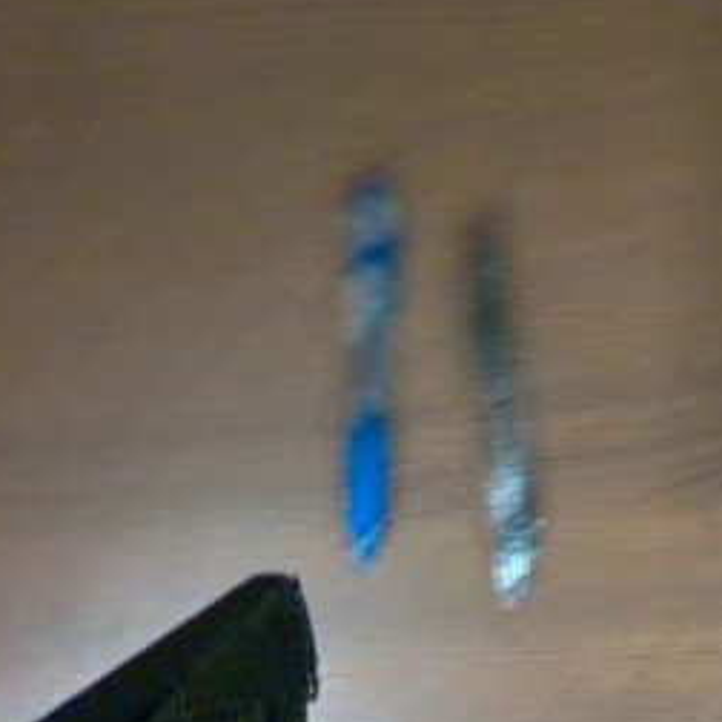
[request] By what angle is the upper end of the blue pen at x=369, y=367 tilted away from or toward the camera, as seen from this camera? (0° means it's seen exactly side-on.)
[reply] toward the camera by 9 deg
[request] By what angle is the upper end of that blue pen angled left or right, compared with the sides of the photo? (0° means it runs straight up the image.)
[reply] right by 1 deg
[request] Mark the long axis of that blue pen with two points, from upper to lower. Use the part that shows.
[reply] x=371, y=172 and x=367, y=568
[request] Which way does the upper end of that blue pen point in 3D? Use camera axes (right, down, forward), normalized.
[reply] [0.00, -0.99, -0.15]
